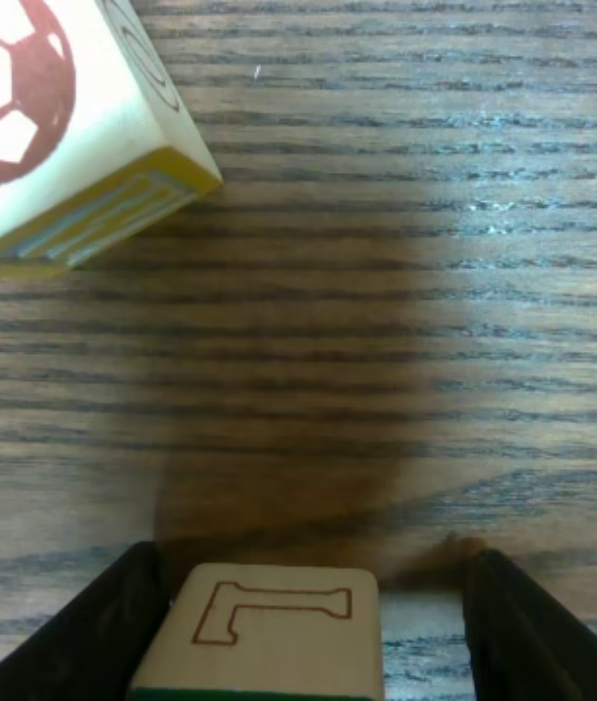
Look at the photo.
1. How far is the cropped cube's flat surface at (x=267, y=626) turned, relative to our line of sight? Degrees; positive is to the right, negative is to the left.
-2
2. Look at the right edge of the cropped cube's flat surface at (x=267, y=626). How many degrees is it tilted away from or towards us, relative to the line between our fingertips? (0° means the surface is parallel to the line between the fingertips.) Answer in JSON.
{"direction": "none", "degrees": 0}
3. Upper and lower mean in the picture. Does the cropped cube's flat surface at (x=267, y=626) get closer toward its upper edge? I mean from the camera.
No
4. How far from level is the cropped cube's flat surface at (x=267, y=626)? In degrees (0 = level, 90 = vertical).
90°
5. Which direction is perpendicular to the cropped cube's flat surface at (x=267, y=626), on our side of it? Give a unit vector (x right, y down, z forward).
x=0.00, y=-0.99, z=-0.11
